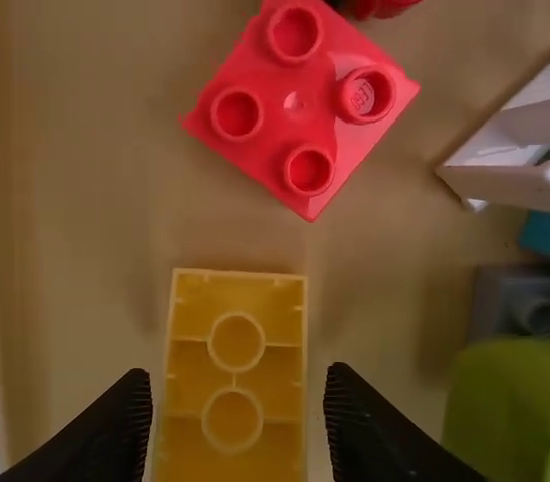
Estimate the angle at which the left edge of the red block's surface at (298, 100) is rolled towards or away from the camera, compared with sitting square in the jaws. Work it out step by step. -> Normal (right, down, forward): x=0.08, y=0.24, z=-0.97
Line between the fingertips: x=1.00, y=-0.01, z=0.09
Result: Away by 1°.
